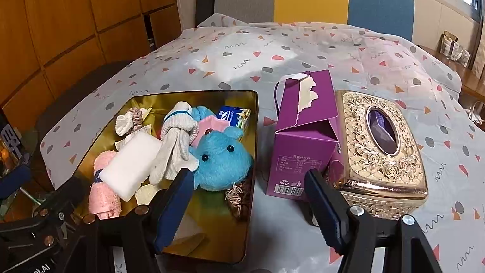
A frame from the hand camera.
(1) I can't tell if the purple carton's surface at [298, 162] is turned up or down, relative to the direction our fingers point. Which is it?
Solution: down
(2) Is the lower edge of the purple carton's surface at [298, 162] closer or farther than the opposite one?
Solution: farther
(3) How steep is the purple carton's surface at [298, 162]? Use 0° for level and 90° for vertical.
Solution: 89°
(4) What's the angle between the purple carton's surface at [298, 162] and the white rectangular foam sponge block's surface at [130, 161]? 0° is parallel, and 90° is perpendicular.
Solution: 84°
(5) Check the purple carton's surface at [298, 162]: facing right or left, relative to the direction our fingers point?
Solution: left
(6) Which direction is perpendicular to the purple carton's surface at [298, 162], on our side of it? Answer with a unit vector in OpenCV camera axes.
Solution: x=-0.24, y=0.68, z=-0.69
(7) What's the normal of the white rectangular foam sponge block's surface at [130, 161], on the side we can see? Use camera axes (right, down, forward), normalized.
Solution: x=0.10, y=-0.61, z=-0.79
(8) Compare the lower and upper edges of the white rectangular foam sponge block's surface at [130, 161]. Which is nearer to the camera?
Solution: the lower edge
